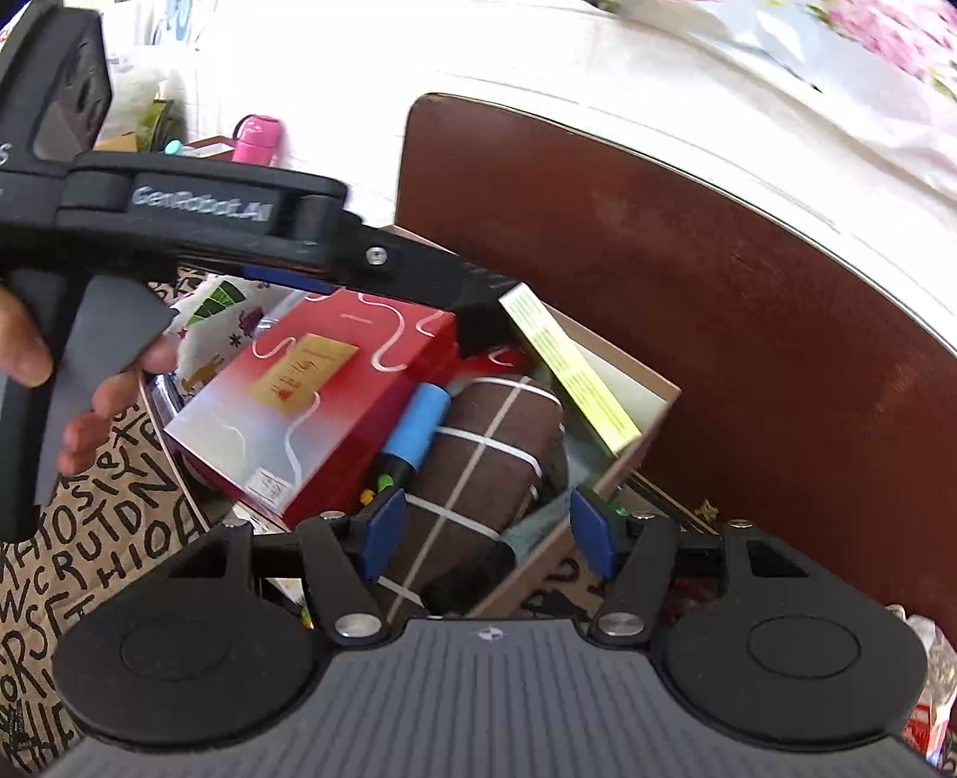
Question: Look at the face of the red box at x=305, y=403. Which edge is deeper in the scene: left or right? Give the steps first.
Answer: Normal (right, down, forward): [-0.07, -0.71, -0.70]
Result: the left edge

